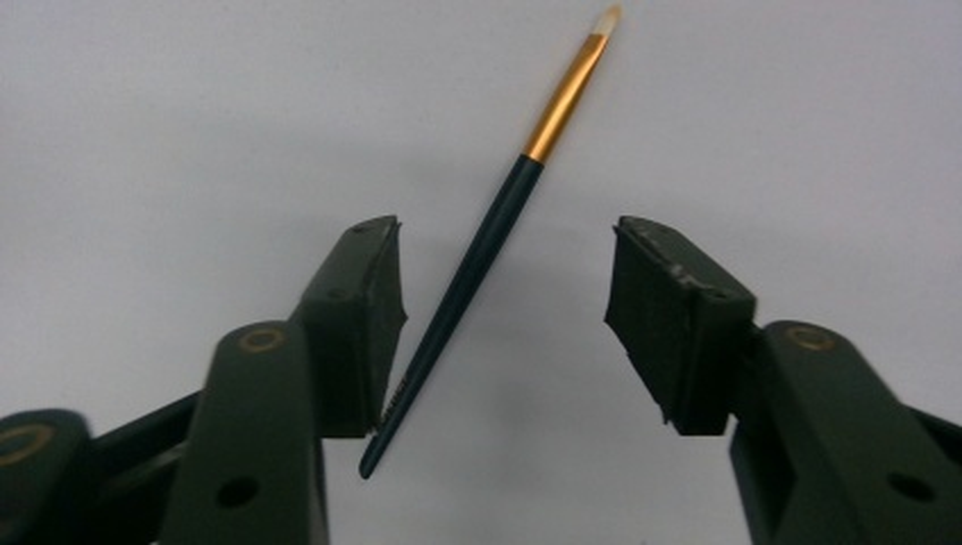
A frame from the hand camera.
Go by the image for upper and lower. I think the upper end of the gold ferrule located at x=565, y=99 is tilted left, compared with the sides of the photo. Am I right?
No.
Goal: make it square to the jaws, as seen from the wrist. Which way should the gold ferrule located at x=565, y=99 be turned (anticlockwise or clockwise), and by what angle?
Turn it 27 degrees anticlockwise.
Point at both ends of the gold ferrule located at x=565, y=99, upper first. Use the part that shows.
x=599, y=33 and x=533, y=159
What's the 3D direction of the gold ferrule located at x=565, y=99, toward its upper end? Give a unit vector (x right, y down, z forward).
x=0.46, y=-0.86, z=-0.21
